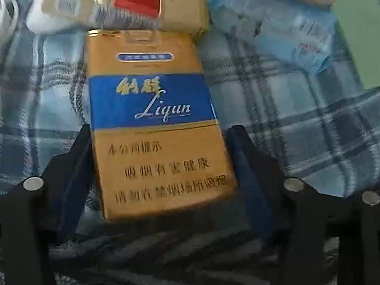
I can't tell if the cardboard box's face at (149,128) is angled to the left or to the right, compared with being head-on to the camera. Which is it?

Right.

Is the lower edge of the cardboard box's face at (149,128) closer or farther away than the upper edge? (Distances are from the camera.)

Closer.

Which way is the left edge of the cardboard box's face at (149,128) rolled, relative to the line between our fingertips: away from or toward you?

Toward.

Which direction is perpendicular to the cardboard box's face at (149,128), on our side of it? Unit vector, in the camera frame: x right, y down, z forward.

x=0.27, y=-0.34, z=-0.90

